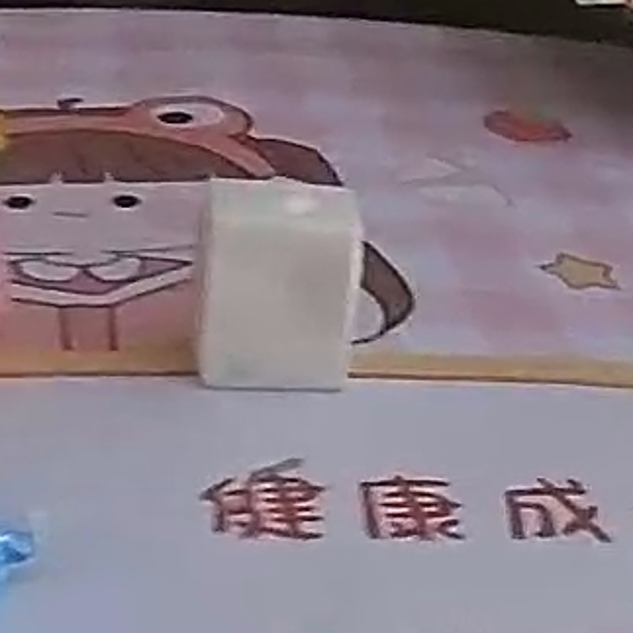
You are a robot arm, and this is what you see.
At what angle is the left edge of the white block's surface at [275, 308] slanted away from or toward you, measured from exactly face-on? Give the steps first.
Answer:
Normal (right, down, forward): x=0.14, y=0.45, z=-0.88
Result: Toward me by 8 degrees
